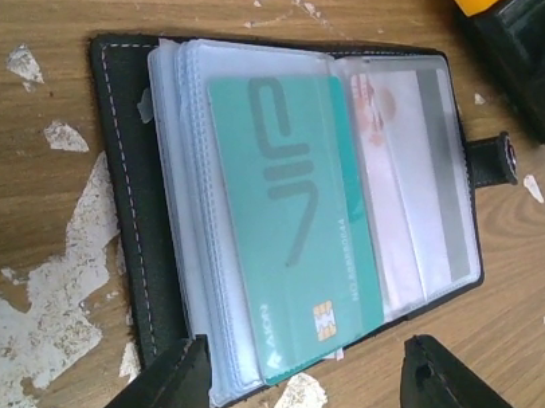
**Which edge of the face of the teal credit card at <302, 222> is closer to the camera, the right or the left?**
left

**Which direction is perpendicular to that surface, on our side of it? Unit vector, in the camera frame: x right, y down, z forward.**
(0.63, -0.08, -0.77)

